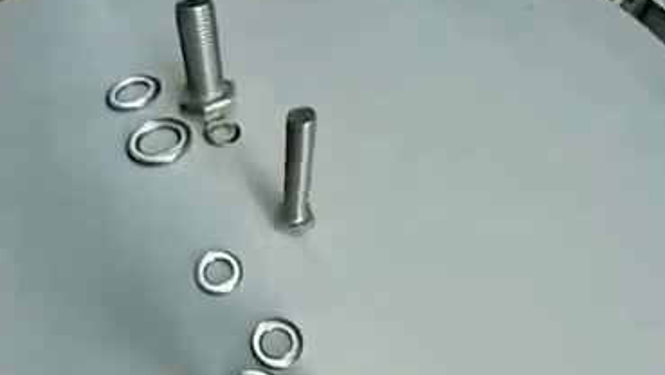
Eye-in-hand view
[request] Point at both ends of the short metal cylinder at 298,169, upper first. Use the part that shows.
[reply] 301,106 and 294,231
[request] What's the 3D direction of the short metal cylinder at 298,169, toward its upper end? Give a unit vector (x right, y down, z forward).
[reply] x=0.11, y=-0.62, z=-0.77
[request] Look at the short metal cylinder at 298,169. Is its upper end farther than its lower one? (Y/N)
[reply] N
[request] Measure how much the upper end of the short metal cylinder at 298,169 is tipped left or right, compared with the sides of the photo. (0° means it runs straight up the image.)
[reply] right by 3 degrees
